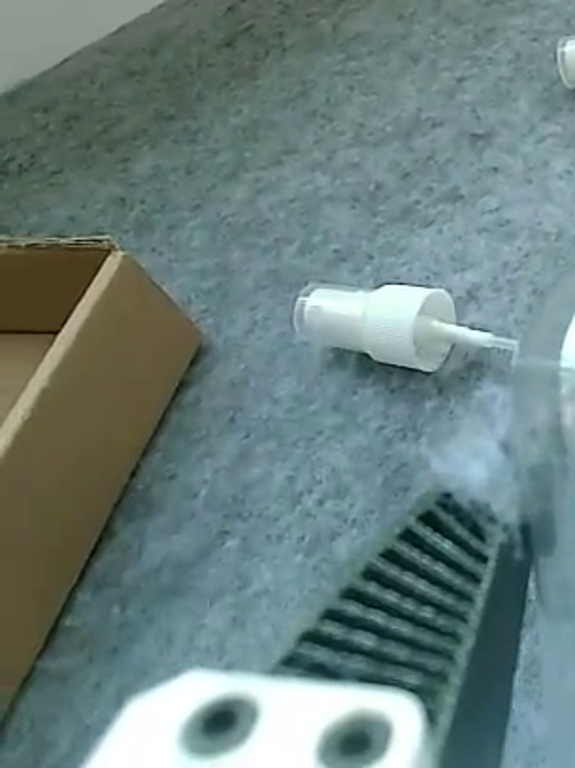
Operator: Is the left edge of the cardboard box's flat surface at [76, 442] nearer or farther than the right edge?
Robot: Nearer
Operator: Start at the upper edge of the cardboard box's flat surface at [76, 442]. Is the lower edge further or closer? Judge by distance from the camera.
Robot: Further
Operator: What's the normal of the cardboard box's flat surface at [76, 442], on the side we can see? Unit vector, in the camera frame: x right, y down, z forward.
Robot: (0.83, 0.08, -0.55)
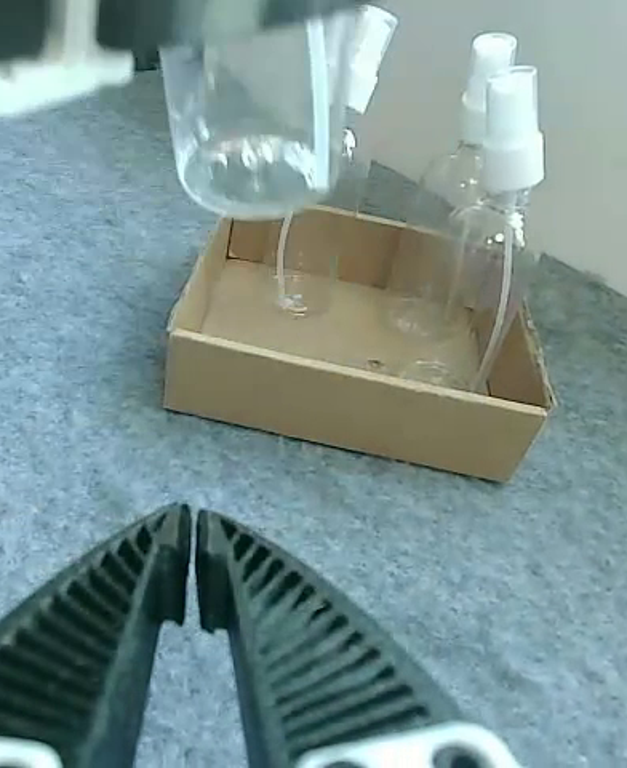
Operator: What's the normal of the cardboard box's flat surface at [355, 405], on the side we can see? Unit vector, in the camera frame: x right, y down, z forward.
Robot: (-0.09, 0.62, -0.78)
